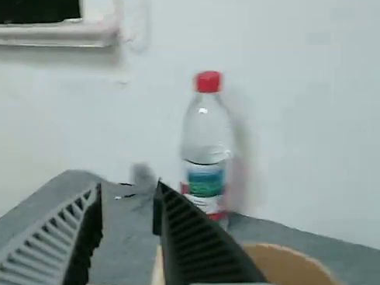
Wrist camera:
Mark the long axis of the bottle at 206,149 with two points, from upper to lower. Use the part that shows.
206,71 and 206,228
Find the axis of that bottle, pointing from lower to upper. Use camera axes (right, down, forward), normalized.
x=-0.01, y=-0.97, z=-0.26
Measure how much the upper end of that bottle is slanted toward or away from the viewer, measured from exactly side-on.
Toward the viewer by 17°.
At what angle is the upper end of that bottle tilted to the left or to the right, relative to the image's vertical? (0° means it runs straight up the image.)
0°.
